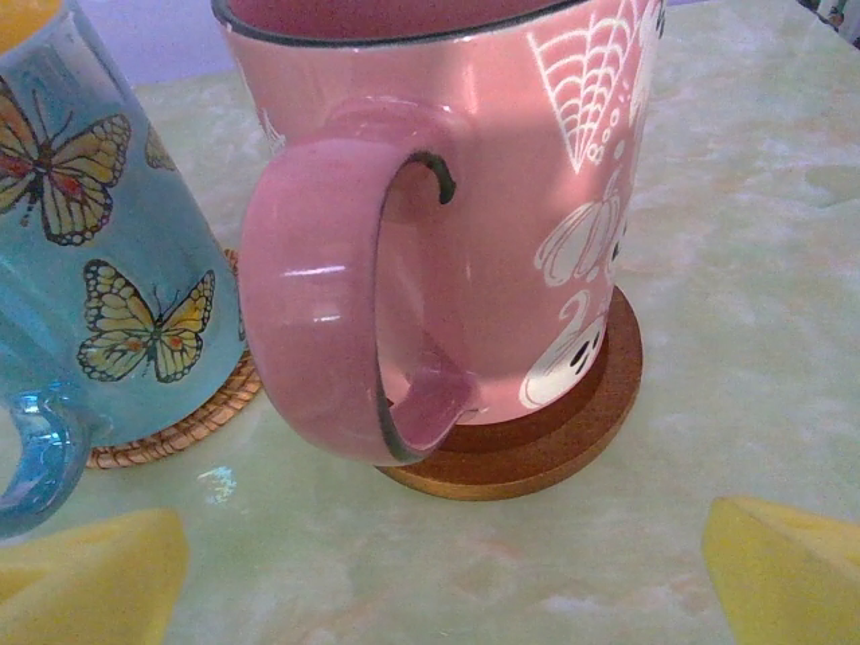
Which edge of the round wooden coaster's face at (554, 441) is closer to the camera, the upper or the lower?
lower
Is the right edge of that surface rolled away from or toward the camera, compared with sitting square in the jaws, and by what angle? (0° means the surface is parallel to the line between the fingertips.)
toward by 6 deg
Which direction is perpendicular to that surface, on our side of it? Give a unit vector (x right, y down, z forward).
x=-0.13, y=-0.62, z=-0.78
